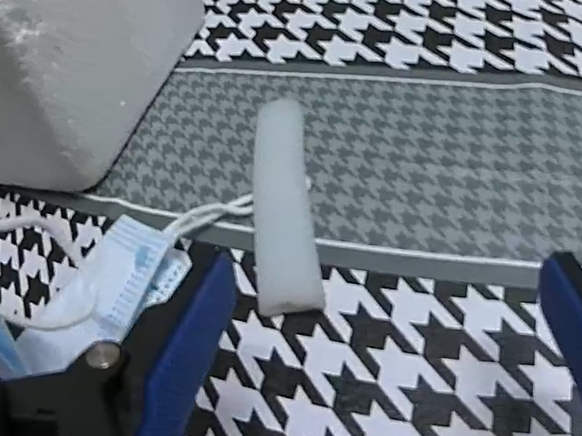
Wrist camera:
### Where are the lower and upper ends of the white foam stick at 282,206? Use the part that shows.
292,314 and 276,98

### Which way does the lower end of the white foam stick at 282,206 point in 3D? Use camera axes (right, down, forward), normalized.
x=0.07, y=0.82, z=-0.56

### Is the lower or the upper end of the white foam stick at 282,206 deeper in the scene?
The upper end

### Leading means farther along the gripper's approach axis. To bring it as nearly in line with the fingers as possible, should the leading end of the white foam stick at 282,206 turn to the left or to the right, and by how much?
Turn it 13° to the right

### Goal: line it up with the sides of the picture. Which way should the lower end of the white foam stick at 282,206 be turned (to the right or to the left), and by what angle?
Turn it 4° to the left

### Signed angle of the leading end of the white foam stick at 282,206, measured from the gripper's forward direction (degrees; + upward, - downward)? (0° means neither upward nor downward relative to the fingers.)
31

